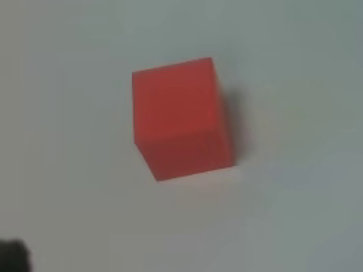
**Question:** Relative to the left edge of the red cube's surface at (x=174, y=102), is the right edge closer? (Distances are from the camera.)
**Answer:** Yes

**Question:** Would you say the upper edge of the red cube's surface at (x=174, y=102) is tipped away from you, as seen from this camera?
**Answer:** Yes

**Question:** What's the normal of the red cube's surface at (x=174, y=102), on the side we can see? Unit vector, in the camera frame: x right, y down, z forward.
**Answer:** [-0.21, -0.45, -0.87]

